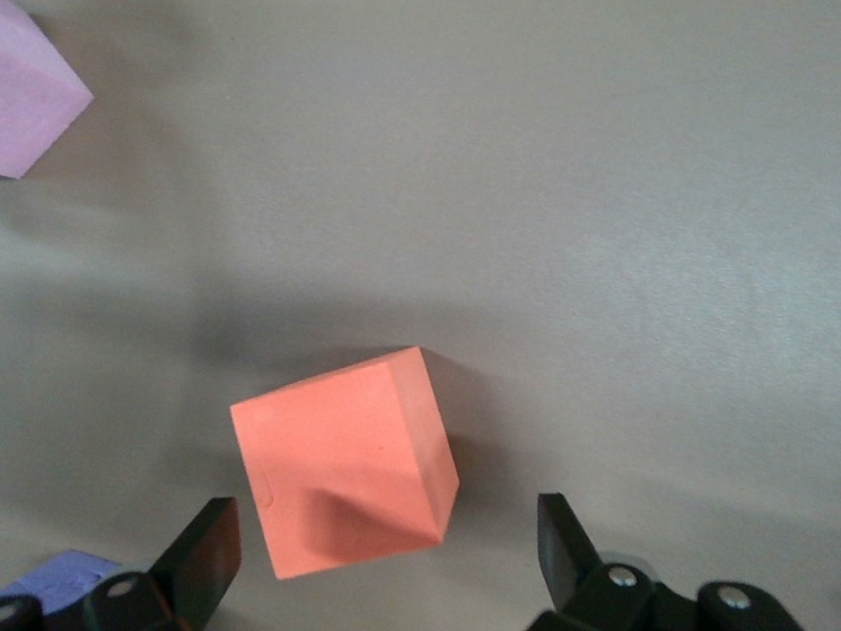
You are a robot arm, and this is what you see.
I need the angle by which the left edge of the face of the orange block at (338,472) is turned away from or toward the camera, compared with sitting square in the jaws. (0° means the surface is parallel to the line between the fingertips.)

11° away

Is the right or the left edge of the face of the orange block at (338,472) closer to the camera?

Right

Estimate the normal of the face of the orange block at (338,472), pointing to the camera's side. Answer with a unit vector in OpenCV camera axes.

[-0.19, 0.01, -0.98]

